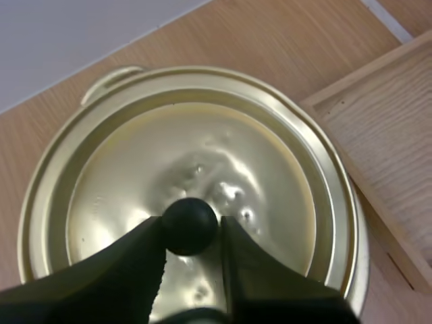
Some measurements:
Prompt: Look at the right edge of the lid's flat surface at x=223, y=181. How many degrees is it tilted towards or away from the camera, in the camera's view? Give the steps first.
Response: Normal (right, down, forward): (0.01, -0.13, -0.99)
Result: 2 degrees away from the camera

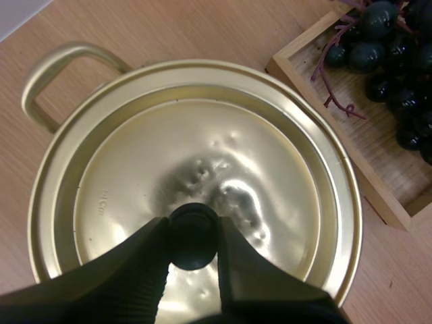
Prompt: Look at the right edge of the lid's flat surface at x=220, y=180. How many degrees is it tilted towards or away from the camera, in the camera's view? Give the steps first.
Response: Normal (right, down, forward): (-0.01, 0.04, -1.00)
Result: 1 degree away from the camera

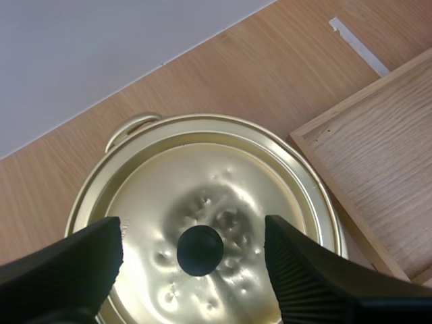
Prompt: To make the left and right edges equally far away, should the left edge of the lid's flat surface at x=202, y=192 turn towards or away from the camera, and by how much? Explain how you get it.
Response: Normal (right, down, forward): (-0.07, -0.32, -0.94)
Result: Turn it 7 degrees towards the camera

